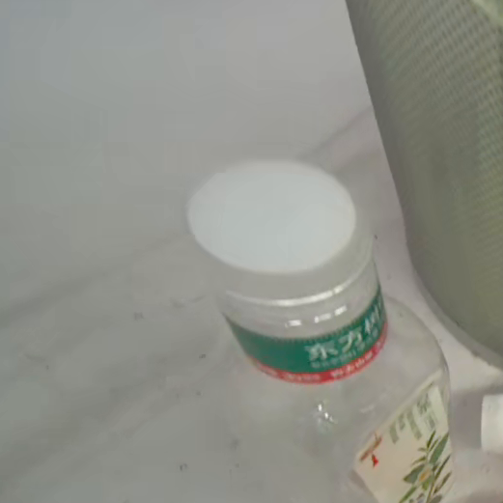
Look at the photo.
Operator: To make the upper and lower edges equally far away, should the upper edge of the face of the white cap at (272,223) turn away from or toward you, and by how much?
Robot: turn it 34 degrees toward me
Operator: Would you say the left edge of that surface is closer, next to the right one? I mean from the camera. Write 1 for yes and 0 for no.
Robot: 0
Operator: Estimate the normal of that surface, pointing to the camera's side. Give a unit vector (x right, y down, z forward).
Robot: x=-0.20, y=-0.52, z=-0.83
